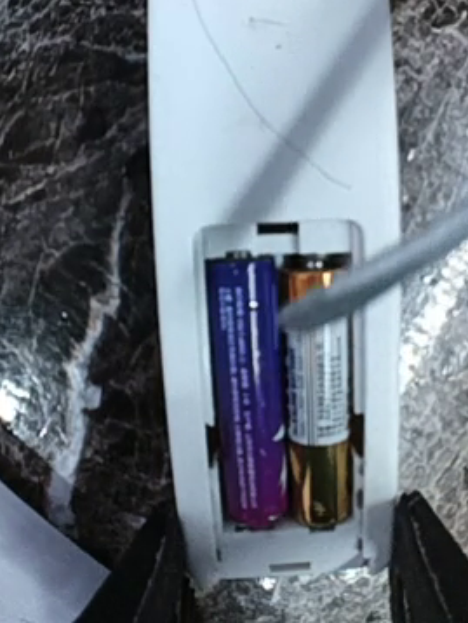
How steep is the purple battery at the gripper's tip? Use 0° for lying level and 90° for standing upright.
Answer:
3°
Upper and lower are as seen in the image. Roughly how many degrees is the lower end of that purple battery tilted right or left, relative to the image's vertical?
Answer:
Right by 4°
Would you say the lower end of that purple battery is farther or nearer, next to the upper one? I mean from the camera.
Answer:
Farther
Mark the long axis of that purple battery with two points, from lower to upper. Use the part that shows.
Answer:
x=258, y=528 and x=240, y=254
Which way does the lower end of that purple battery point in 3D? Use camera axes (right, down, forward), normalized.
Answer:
x=0.06, y=0.97, z=0.23
